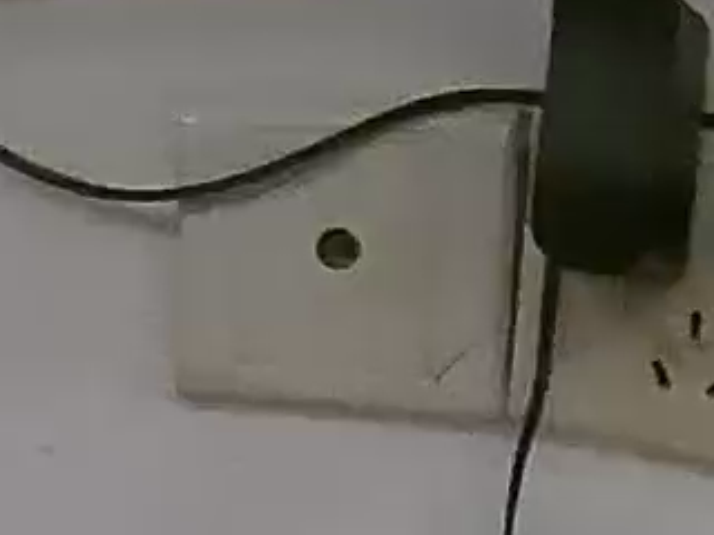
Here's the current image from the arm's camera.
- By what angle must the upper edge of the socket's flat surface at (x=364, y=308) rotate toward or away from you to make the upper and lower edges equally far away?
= 0°
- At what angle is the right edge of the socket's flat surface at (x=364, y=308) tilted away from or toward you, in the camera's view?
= 16° toward
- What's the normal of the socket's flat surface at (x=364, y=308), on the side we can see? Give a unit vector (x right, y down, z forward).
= (-0.28, -0.03, -0.96)
